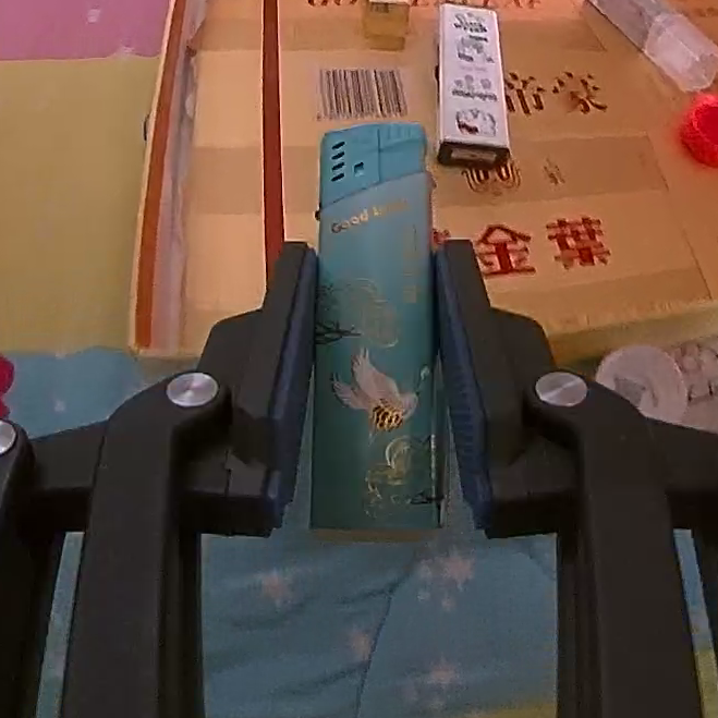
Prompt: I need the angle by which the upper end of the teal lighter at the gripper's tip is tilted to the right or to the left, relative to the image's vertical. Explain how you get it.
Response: Ends: upper (365, 123); lower (381, 534)
Result: To the left by 2°.

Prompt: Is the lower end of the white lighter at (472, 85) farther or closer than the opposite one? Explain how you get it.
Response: Ends: lower (474, 169); upper (469, 2)
Axis, upper to lower (right, down, forward): (-0.09, 0.93, -0.36)
Result: Closer.

